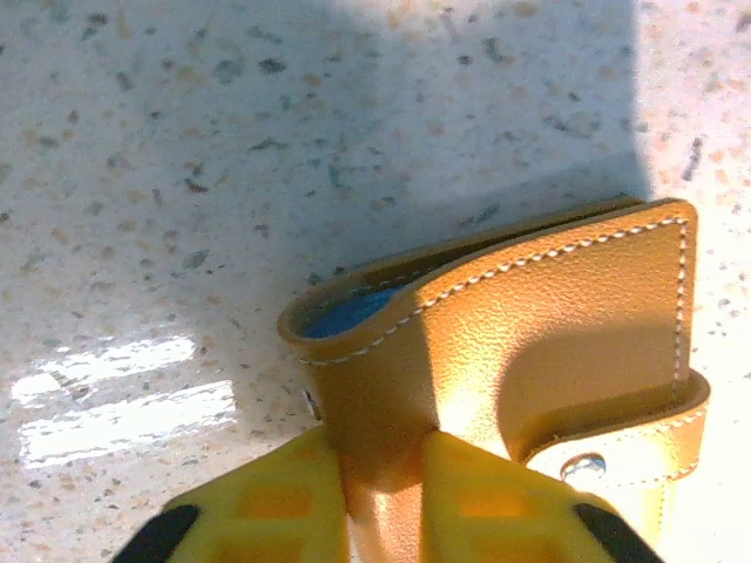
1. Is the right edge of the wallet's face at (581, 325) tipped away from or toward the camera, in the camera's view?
away from the camera
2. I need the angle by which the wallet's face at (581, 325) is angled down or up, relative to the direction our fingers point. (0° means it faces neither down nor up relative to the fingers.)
5 degrees up
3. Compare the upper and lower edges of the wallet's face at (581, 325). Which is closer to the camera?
the upper edge
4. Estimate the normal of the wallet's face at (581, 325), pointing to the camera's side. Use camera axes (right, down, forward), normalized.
[0.16, 0.34, -0.93]
